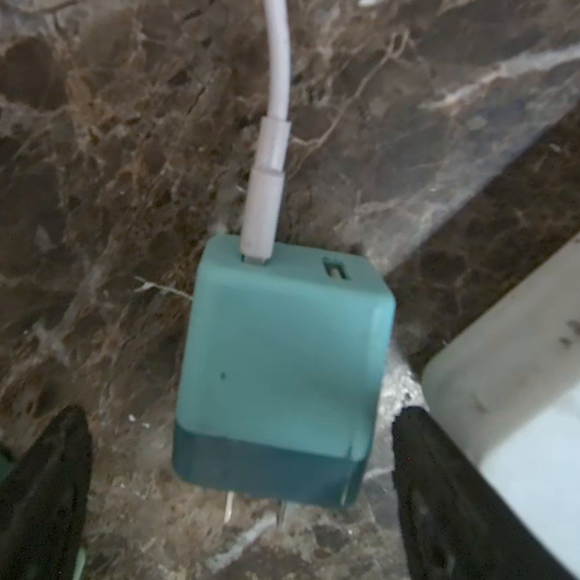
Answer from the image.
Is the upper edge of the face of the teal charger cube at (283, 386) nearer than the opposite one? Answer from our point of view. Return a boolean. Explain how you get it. Normal (right, down, forward): (0.04, 0.38, -0.92)
Result: True
